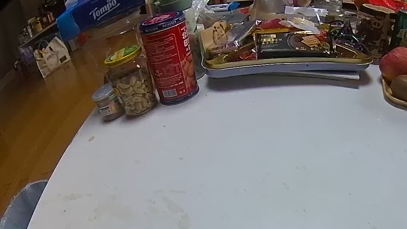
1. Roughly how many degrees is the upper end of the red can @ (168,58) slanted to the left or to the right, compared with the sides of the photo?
13 degrees left
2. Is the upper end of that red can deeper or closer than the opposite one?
closer
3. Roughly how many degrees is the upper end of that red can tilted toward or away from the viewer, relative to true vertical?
0 degrees
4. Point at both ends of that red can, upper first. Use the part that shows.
(159,14) and (180,103)
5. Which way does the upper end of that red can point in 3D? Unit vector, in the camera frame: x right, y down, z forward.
[-0.21, -0.82, -0.54]
